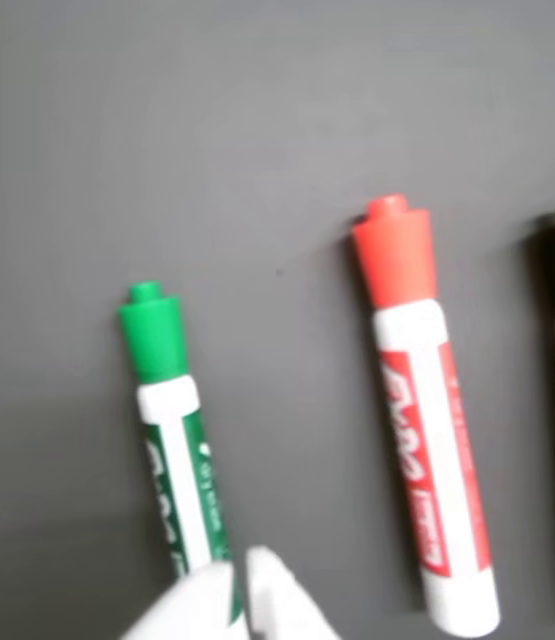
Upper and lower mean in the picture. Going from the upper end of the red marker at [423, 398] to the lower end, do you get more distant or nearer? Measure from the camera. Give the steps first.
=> Ends: lower [461, 636]; upper [390, 195]
Axis, upper to lower (right, down, forward): x=0.19, y=0.97, z=0.14
Result: more distant
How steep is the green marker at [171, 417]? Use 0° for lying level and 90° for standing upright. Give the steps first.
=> Ends: upper [144, 282]; lower [202, 569]
Axis, lower to upper (right, down, forward): x=-0.20, y=-0.98, z=-0.02
Up: x=0.03, y=0.12, z=-0.99
Result: 6°
